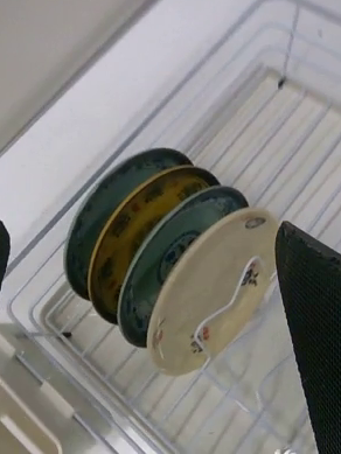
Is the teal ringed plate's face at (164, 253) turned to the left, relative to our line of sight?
no
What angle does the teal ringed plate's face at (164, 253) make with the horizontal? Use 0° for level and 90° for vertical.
71°
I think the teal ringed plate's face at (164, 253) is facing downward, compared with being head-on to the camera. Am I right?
yes
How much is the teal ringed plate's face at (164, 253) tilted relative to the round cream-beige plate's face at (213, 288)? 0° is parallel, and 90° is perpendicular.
3°
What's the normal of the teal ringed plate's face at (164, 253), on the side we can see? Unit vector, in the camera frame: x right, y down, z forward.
(0.65, 0.42, -0.63)
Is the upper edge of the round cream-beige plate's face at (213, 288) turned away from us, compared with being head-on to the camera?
no
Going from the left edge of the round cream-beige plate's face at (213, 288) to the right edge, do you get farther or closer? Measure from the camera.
farther
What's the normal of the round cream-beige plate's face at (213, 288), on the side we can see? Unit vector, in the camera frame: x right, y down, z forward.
(0.67, 0.45, -0.58)
